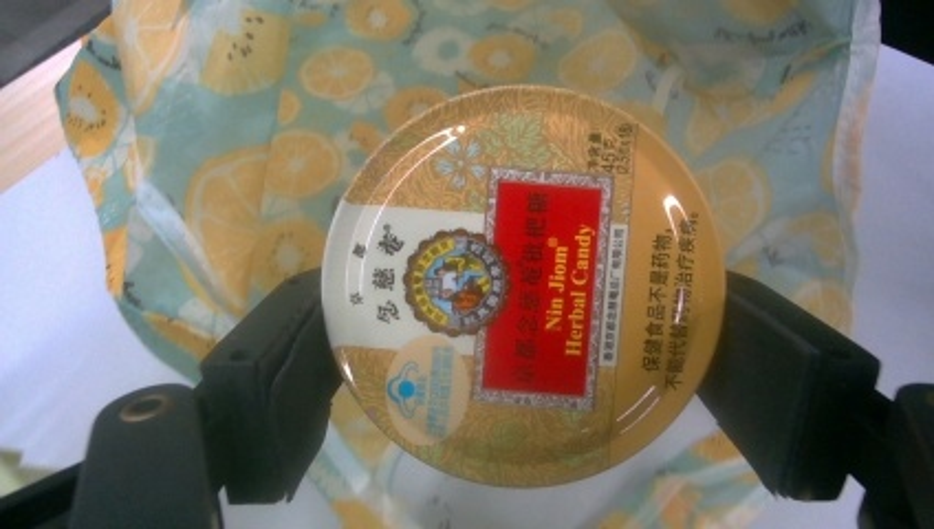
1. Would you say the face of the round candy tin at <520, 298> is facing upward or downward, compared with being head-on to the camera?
down
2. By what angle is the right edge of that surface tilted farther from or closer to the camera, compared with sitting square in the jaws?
2° farther
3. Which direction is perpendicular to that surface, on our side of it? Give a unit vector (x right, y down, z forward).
(0.04, 0.08, -1.00)
